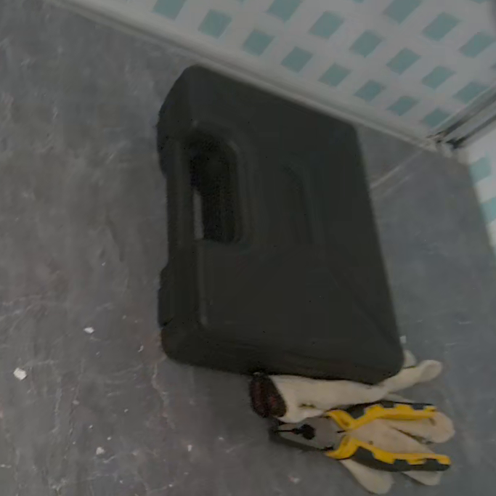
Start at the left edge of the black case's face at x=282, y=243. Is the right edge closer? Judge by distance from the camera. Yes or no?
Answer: No
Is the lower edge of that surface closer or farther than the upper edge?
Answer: Closer
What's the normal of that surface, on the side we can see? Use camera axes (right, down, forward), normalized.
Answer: x=0.57, y=-0.43, z=-0.70
